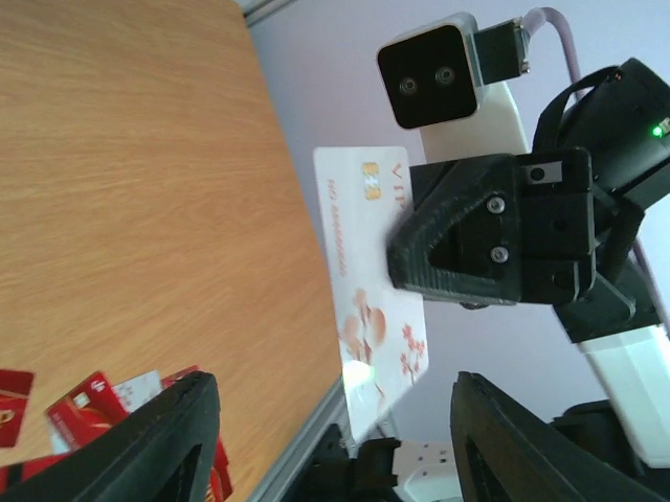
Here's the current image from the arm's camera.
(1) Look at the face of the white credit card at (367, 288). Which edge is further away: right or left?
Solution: the right edge
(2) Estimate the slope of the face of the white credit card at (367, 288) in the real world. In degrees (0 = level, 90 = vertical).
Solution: 18 degrees
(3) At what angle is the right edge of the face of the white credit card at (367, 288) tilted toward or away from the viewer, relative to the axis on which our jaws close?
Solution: 52 degrees away from the viewer
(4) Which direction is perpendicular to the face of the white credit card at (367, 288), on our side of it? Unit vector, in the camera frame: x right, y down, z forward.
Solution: [0.78, -0.01, -0.62]
